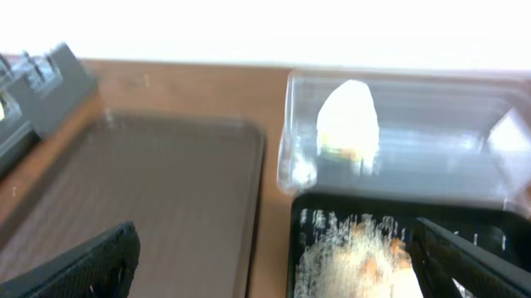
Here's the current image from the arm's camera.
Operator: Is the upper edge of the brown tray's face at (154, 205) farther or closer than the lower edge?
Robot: farther
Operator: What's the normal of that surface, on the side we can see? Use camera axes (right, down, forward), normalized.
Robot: (-0.01, -0.66, -0.75)
